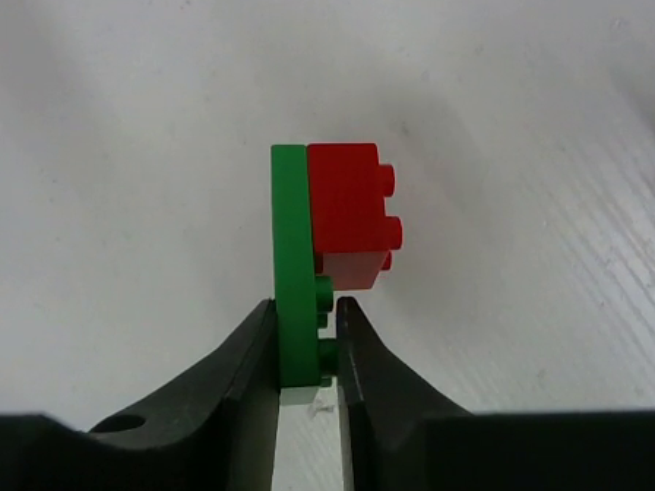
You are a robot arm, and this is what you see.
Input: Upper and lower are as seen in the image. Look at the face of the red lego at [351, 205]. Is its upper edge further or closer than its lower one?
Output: Further
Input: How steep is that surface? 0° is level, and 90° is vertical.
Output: 32°
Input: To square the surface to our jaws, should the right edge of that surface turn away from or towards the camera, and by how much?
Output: Turn it 4° towards the camera
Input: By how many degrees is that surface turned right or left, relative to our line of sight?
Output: 6° right
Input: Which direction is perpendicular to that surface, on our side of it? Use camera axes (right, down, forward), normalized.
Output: (0.06, -0.37, -0.93)
